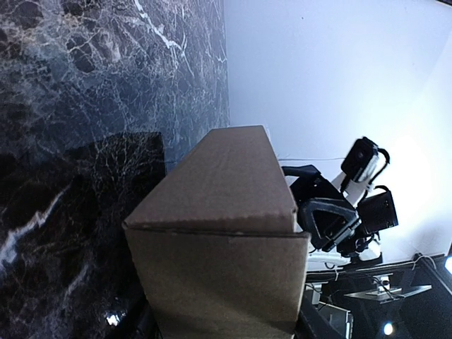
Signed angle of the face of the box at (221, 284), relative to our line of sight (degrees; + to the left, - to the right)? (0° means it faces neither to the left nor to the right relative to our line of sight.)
6
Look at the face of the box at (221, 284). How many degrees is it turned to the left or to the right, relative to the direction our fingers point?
4° left.
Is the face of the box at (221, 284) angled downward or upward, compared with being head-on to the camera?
Down.
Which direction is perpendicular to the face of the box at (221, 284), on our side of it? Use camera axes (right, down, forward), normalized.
(-0.05, 0.31, -0.95)
